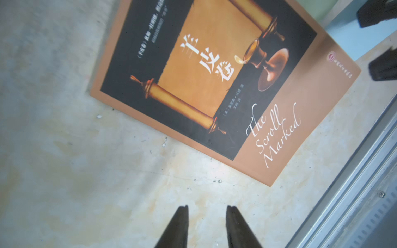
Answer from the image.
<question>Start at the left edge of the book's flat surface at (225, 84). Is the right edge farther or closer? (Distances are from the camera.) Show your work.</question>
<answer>Normal (right, down, forward): [0.13, 0.26, -0.96]
Result: farther</answer>
